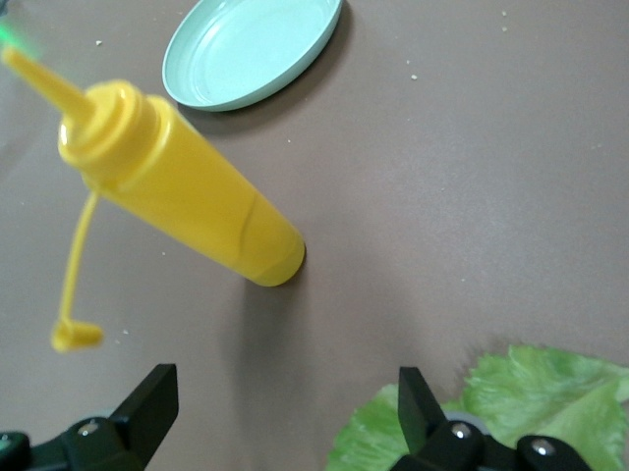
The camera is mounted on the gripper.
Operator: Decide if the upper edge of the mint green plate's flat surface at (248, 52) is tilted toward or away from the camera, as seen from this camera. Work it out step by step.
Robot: Normal (right, down, forward): (-0.40, -0.40, -0.83)
Result: Away
